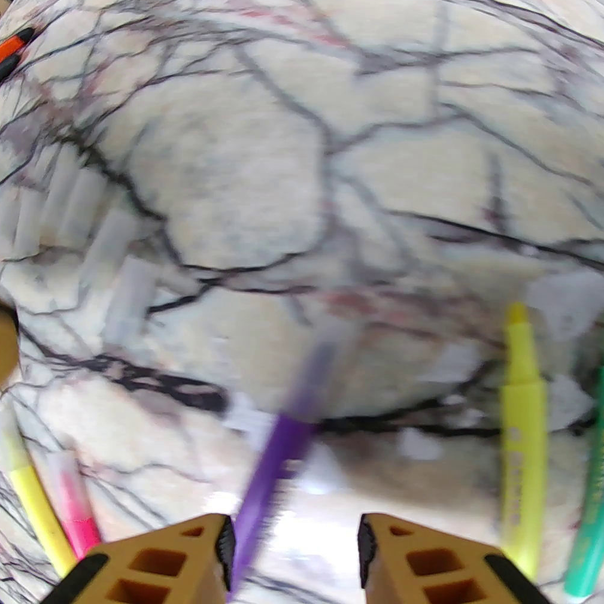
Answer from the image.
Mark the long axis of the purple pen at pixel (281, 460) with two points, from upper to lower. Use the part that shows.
(338, 315) and (222, 595)
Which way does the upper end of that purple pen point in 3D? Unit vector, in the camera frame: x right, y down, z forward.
(0.36, -0.92, 0.17)
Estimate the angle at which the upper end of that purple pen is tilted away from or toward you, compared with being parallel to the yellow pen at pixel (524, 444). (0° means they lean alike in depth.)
toward me by 1°
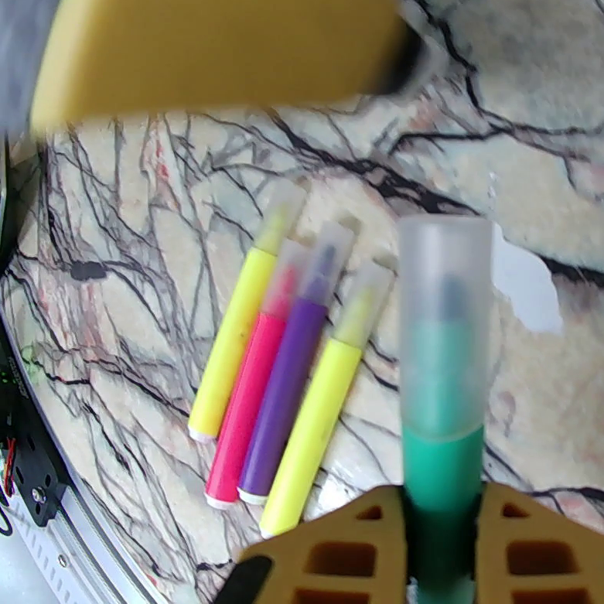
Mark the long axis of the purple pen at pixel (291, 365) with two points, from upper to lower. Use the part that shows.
(340, 224) and (250, 503)
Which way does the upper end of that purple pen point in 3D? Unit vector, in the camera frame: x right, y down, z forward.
(0.34, -0.94, 0.06)
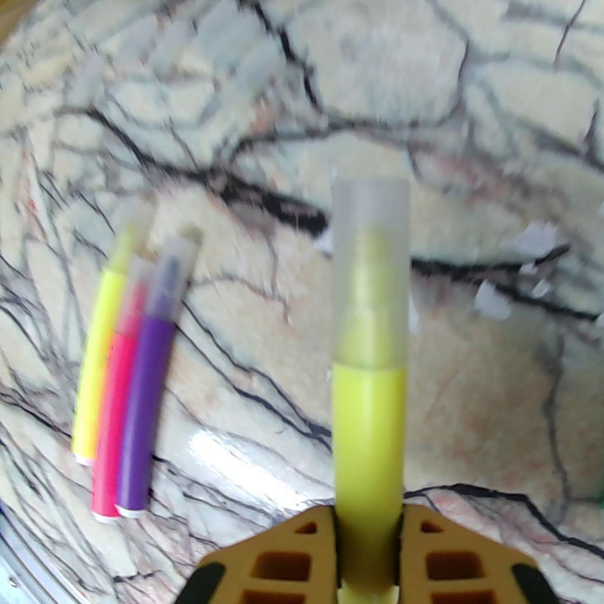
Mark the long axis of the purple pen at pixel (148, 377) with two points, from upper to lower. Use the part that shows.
(181, 235) and (132, 518)
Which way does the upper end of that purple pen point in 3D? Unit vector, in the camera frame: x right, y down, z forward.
(0.24, -0.97, 0.06)
